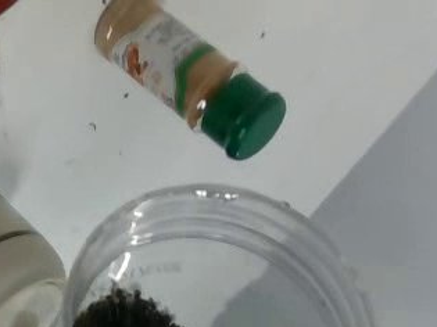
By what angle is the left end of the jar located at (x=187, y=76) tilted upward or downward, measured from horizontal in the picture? upward by 36°
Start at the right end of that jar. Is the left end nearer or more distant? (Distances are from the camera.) more distant
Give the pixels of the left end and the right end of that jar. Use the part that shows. (x=103, y=13) and (x=271, y=137)
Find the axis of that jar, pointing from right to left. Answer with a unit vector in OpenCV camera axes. x=-0.72, y=-0.57, z=0.40
